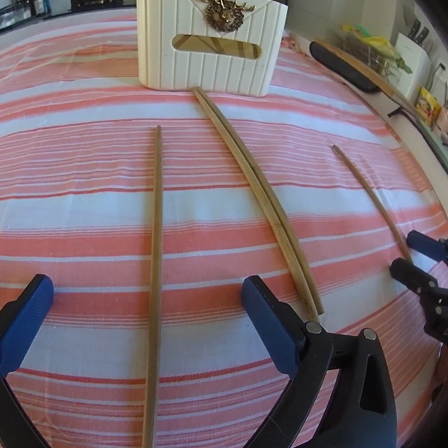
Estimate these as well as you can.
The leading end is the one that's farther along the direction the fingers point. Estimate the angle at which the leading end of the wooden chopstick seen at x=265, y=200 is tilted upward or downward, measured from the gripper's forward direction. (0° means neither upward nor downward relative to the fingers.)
41° up
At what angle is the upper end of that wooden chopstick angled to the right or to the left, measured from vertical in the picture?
27° left
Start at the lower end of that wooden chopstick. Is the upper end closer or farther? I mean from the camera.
farther
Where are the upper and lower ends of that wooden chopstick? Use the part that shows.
x=194, y=88 and x=313, y=323
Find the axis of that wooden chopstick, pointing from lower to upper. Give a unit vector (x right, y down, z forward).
(-0.33, -0.84, 0.43)
